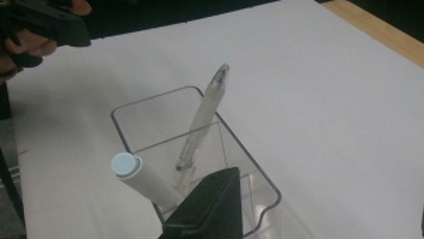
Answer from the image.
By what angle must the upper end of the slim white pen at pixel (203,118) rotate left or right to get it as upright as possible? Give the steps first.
Ends: upper (226,64); lower (179,171)
Axis, lower to upper (right, down, forward): x=0.37, y=-0.80, z=-0.48
Up: x=-0.14, y=-0.76, z=-0.63
Result: turn it 31° left

